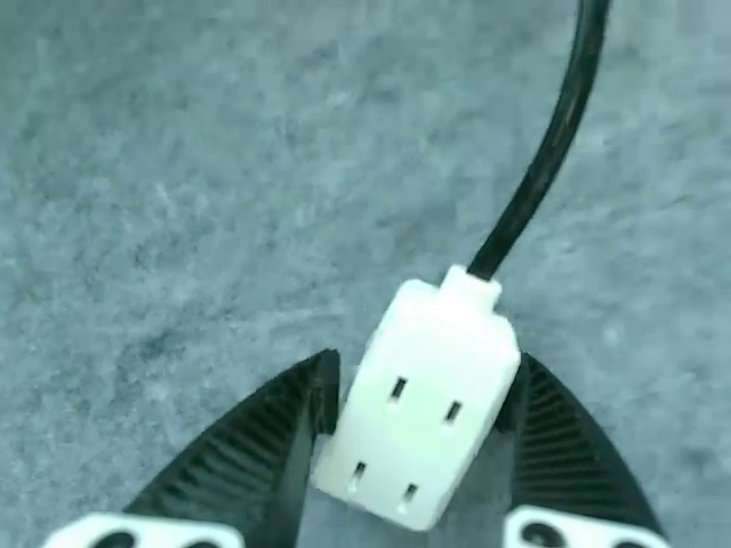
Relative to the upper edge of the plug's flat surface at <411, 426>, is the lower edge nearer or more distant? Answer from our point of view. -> more distant
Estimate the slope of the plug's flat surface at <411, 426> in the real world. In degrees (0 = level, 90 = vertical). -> 8 degrees
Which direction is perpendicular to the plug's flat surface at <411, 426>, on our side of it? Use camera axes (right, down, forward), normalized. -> x=-0.14, y=0.13, z=-0.98
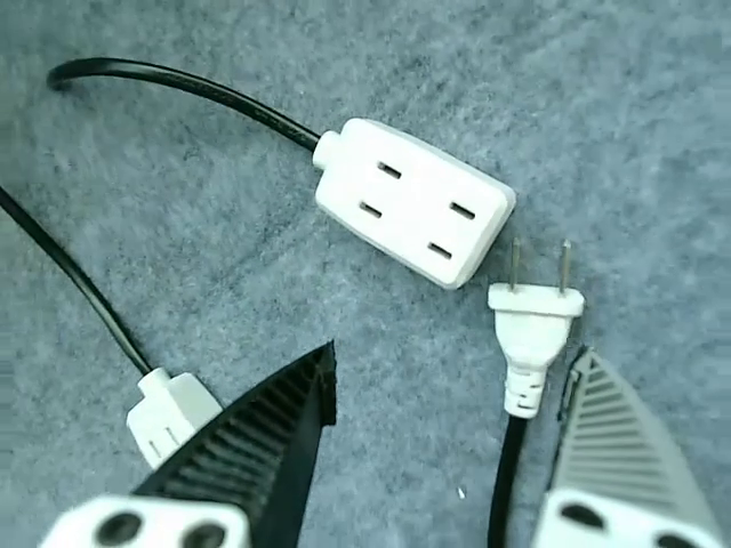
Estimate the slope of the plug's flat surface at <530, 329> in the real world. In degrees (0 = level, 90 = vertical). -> 15 degrees
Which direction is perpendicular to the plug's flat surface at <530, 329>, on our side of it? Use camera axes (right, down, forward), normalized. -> x=-0.37, y=-0.01, z=-0.93
